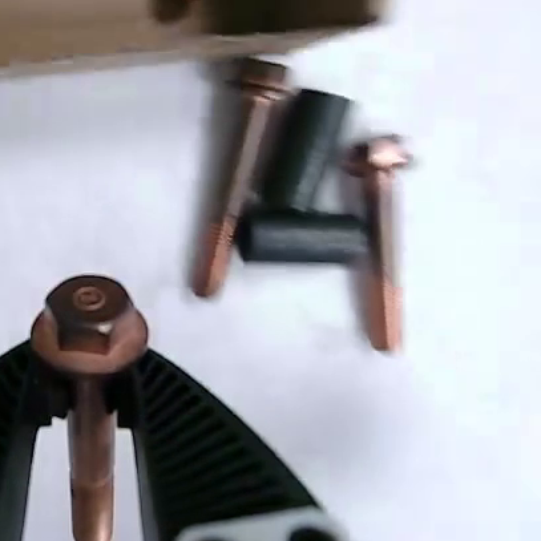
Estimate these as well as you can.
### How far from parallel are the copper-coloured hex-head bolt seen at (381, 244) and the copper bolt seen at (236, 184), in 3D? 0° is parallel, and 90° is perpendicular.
25°

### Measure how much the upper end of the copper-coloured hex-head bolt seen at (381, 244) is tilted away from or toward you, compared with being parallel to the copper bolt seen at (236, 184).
toward by 11°

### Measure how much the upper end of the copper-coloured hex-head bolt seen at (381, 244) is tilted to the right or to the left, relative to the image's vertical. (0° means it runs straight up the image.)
left by 3°

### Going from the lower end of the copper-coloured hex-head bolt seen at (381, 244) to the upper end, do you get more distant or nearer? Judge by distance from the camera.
nearer

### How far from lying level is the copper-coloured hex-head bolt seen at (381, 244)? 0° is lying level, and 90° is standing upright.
7°

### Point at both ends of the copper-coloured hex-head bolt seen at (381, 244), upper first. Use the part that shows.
(375, 137) and (386, 351)

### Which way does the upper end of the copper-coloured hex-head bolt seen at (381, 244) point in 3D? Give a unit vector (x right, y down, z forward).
[-0.11, -0.90, -0.42]

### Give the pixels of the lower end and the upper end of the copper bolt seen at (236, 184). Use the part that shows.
(201, 296) and (274, 63)

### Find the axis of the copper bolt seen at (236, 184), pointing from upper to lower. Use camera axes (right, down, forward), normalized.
[-0.31, 0.90, 0.30]

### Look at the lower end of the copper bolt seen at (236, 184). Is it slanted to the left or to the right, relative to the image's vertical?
left

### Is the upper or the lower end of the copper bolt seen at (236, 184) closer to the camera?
upper

